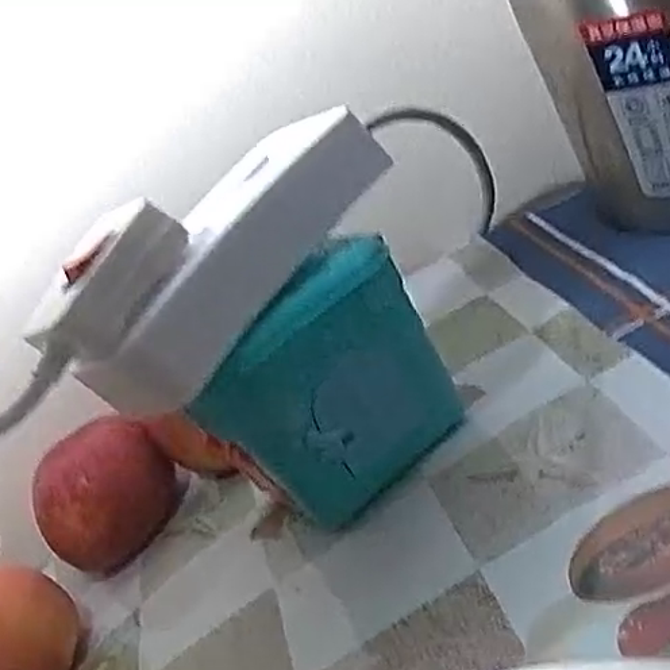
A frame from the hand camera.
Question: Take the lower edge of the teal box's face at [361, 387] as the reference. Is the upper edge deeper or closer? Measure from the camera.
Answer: closer

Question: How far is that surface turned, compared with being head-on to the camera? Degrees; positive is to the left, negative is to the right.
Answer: -32

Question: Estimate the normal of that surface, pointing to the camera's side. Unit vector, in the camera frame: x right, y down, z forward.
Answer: [0.49, 0.13, -0.86]

